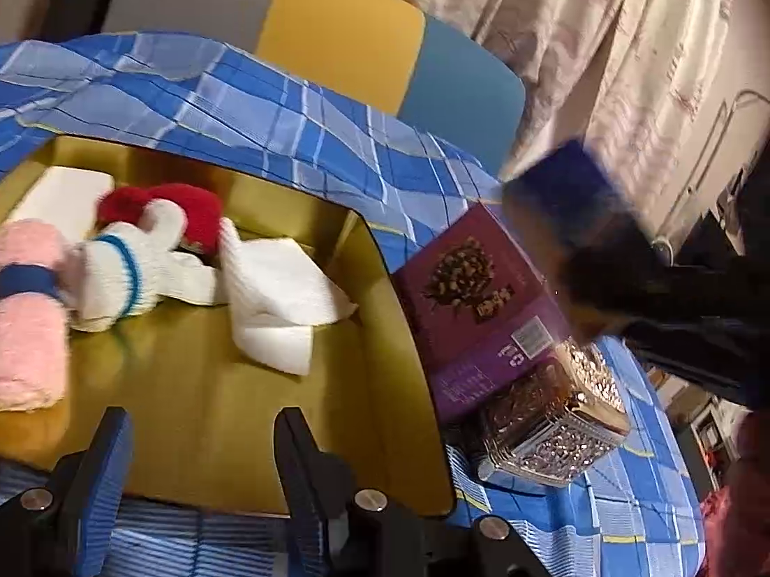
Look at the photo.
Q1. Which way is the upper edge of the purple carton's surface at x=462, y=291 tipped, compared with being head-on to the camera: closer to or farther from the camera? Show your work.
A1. Normal (right, down, forward): x=-0.62, y=-0.49, z=-0.61
Result: farther

